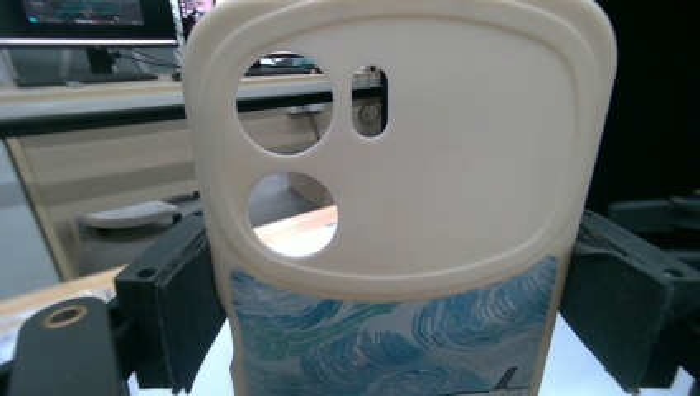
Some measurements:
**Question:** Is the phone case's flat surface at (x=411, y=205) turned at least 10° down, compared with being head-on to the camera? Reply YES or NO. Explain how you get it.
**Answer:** Normal (right, down, forward): x=-0.01, y=0.29, z=-0.96
Result: YES

